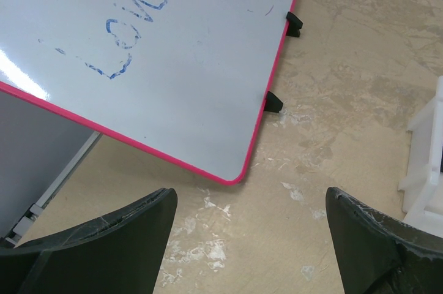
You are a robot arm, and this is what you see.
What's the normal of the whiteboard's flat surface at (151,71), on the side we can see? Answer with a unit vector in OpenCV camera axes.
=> (0.55, -0.09, -0.83)
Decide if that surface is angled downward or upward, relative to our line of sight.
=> upward
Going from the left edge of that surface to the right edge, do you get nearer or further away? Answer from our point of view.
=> further away
